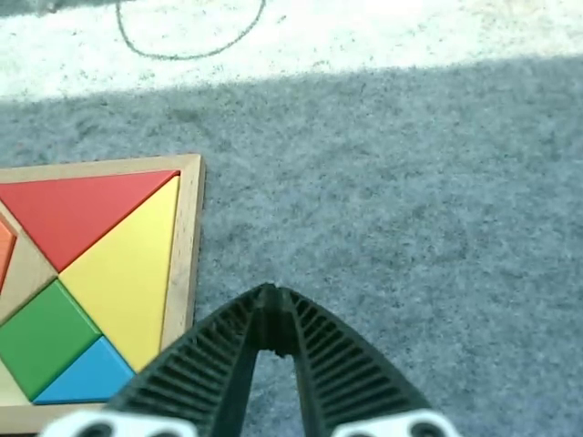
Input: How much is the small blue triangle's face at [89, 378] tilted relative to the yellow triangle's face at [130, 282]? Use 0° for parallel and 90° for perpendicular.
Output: 1°
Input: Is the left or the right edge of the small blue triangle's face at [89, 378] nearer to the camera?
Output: Right
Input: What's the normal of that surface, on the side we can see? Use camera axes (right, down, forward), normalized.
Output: (-0.11, -0.42, -0.90)
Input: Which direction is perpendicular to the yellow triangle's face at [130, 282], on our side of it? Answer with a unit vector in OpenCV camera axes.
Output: (-0.09, -0.43, -0.90)
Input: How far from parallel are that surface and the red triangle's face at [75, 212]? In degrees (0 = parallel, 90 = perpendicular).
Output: 2°
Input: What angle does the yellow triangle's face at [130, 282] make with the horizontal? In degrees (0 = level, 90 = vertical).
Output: 2°
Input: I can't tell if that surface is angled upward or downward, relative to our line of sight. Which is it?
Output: Up
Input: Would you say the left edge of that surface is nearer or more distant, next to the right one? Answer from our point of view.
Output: More distant
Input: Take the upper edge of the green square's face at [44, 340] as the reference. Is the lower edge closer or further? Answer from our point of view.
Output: Closer
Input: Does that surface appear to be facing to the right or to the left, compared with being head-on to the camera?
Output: Left
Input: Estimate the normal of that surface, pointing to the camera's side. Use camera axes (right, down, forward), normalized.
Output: (-0.09, -0.41, -0.91)
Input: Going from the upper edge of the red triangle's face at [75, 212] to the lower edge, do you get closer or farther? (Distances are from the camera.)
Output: Closer
